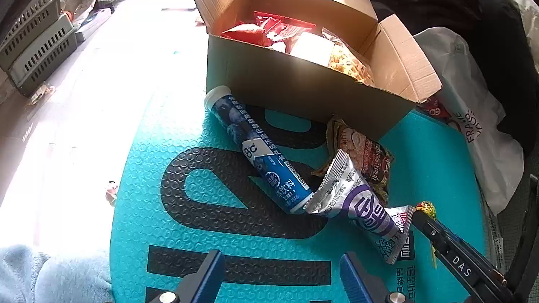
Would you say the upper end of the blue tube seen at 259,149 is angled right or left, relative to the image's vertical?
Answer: left
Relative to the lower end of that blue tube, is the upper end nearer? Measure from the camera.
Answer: no
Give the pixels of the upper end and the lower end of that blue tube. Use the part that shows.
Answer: 211,89 and 306,209
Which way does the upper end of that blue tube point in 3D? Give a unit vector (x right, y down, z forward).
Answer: [-0.61, -0.76, 0.23]
